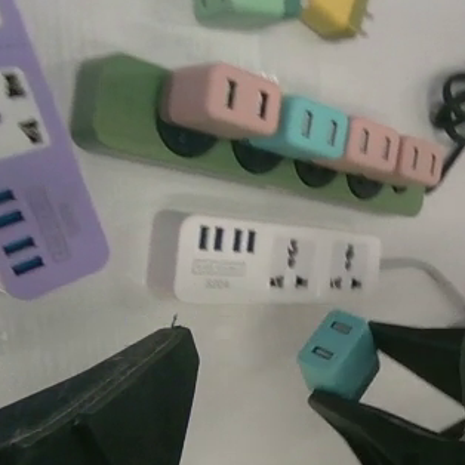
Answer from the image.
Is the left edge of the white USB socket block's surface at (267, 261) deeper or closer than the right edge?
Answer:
closer
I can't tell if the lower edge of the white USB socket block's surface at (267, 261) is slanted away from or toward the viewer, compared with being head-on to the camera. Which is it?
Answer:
away
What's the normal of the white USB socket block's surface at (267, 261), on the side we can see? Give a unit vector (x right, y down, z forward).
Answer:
[0.54, 0.09, -0.84]
